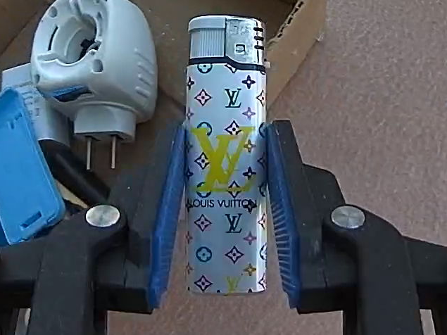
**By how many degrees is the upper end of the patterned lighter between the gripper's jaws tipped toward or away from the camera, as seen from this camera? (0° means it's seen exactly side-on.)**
0°.

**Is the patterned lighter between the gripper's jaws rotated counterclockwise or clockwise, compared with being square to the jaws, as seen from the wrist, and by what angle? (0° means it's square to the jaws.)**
Clockwise by 1°.

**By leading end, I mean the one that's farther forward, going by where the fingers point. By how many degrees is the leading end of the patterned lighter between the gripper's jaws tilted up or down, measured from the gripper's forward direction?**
Up by 57°.

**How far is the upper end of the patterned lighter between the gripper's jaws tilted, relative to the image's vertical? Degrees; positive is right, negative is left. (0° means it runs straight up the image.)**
1

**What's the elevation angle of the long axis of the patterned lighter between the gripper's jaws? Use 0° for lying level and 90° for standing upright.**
11°.

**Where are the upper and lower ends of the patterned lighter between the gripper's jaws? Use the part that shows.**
column 228, row 15 and column 224, row 294

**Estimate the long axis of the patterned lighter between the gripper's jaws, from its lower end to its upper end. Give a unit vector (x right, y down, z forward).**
x=0.01, y=-1.00, z=-0.03

